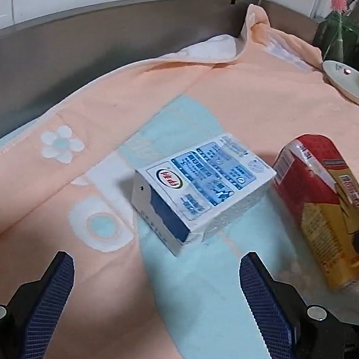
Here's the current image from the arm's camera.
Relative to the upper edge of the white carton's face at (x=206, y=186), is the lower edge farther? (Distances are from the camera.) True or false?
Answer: False.
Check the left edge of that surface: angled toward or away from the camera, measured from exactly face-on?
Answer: Toward.
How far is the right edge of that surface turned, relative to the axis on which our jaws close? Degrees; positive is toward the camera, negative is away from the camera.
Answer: -8
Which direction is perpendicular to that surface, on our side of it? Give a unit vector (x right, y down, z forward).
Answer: x=0.20, y=-0.66, z=-0.72
